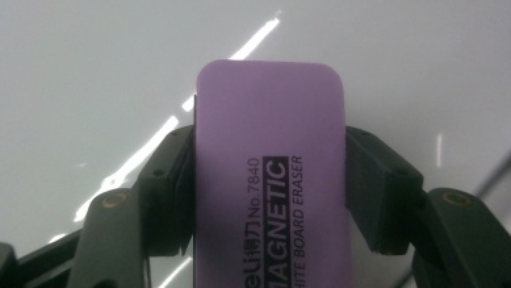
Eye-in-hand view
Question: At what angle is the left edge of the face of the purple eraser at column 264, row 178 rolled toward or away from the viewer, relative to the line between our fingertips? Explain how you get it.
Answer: Normal (right, down, forward): x=0.13, y=-0.11, z=-0.99
Line between the fingertips: x=1.00, y=0.00, z=0.05
Result: Toward by 5 degrees

